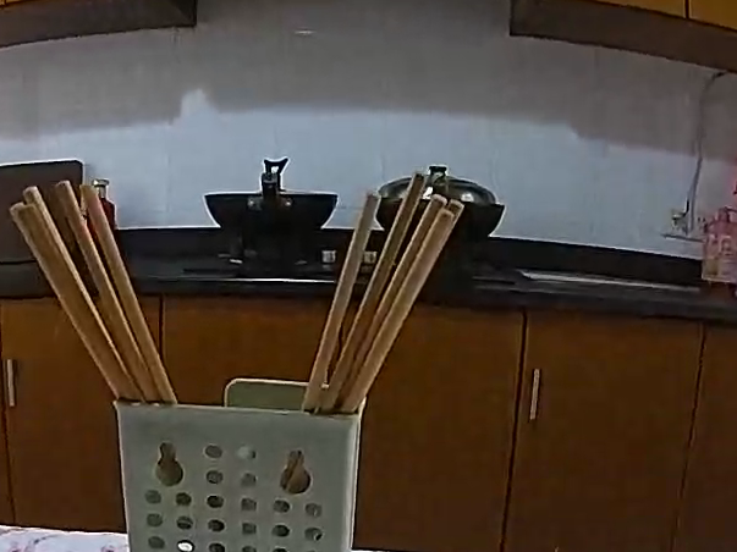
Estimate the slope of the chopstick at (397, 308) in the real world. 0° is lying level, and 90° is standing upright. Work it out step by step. Ends: upper (449, 198); lower (345, 417)
Axis, lower to upper (right, down, forward): (0.36, -0.83, -0.42)
Up: (0.05, -1.00, -0.06)
Result: 61 degrees.
